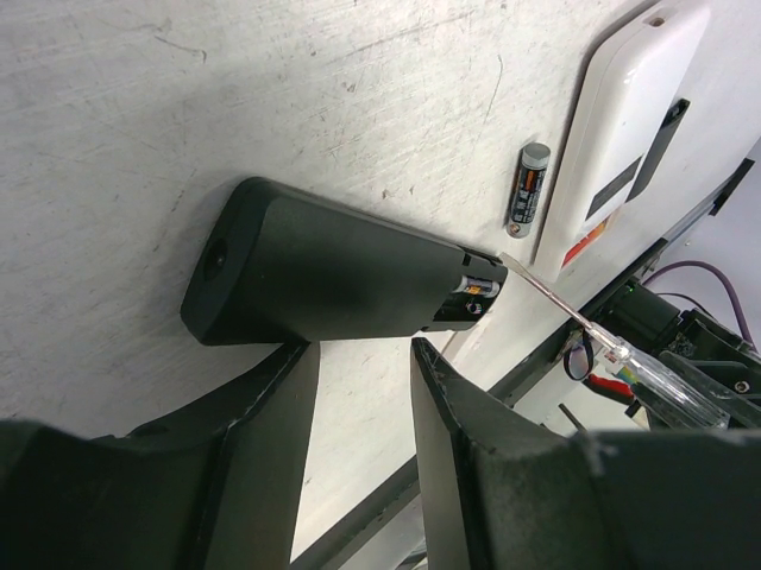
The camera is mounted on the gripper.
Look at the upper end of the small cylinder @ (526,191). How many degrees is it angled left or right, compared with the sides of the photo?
Right by 14°.

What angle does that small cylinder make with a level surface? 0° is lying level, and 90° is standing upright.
0°.

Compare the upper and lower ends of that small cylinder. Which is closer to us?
Upper.

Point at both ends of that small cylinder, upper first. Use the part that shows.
(538,143) and (515,237)

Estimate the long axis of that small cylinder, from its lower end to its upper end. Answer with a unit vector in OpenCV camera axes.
x=-0.06, y=-0.60, z=-0.80

